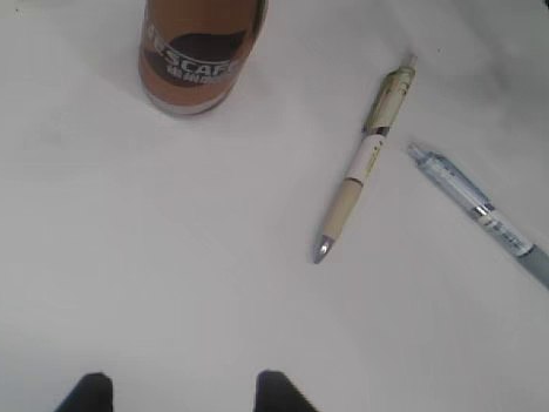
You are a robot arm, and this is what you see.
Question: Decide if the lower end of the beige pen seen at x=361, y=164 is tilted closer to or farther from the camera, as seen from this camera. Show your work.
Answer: Ends: lower x=317, y=264; upper x=409, y=54
Axis, upper to lower (right, down, forward): [-0.38, 0.84, -0.38]
Result: closer

